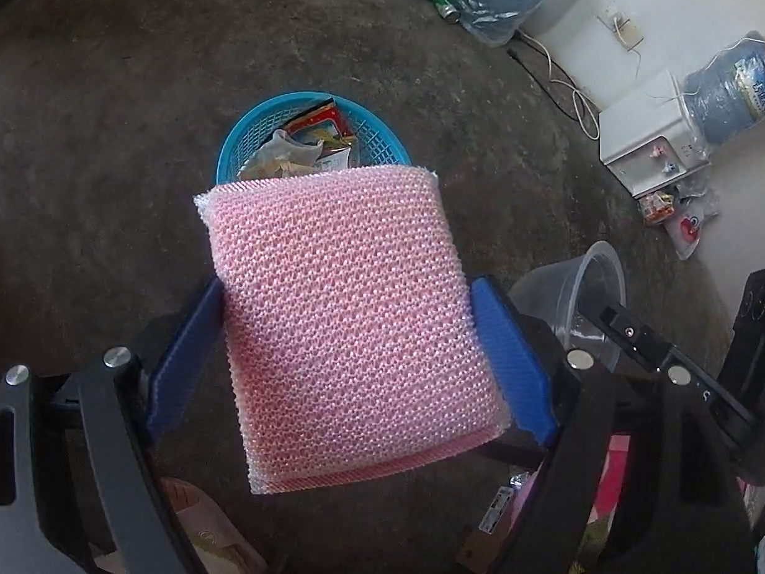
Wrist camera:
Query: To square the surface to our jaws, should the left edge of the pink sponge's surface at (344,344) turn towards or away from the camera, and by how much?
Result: Turn it 2 degrees away from the camera.
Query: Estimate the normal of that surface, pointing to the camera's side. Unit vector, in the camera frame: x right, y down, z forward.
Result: (0.14, -0.19, -0.97)
